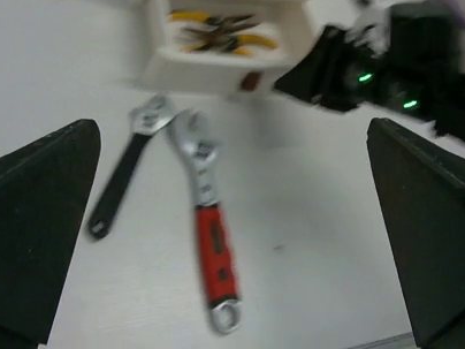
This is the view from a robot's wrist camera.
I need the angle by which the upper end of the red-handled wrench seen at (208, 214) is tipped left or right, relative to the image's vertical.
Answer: 10° left
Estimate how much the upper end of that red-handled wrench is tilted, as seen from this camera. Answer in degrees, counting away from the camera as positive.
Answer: 16
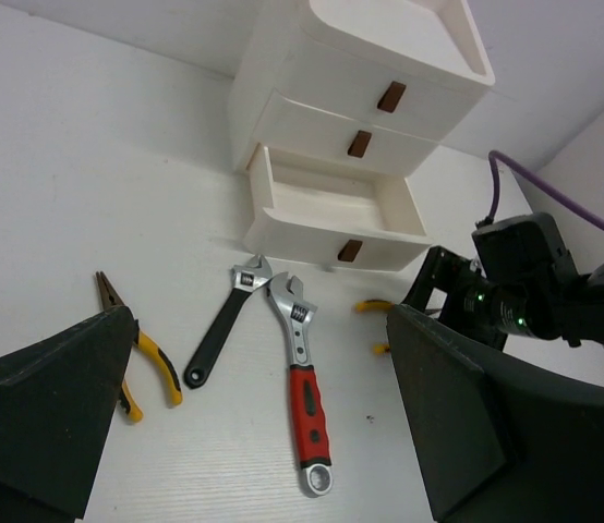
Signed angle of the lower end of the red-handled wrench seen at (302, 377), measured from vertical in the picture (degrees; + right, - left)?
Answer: 8
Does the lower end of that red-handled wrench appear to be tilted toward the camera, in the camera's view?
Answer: yes
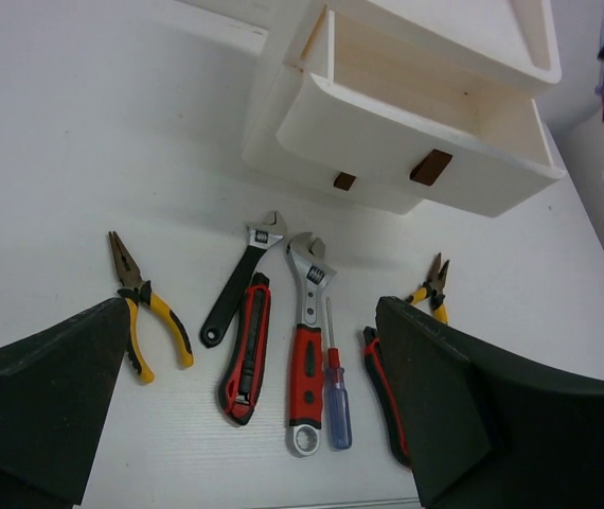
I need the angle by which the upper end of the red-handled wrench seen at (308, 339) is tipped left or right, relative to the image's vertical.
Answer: 3° right
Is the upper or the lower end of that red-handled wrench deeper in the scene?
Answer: upper
